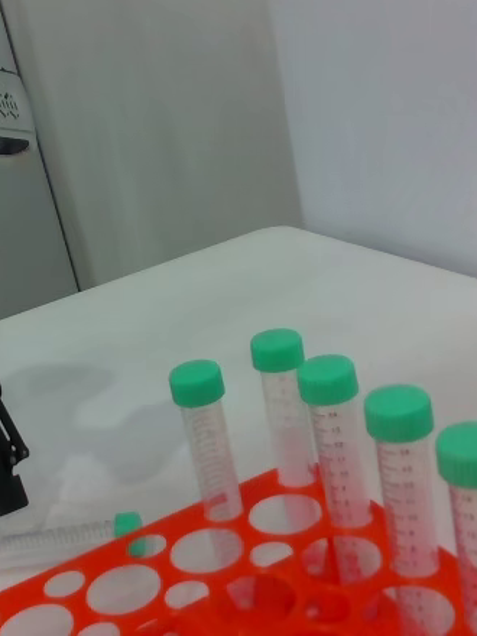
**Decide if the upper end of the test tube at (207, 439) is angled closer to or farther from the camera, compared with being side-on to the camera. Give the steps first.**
Ends: upper (191, 361); lower (225, 520)
Axis, lower to upper (right, down, forward): x=-0.15, y=-0.85, z=-0.50
Result: closer

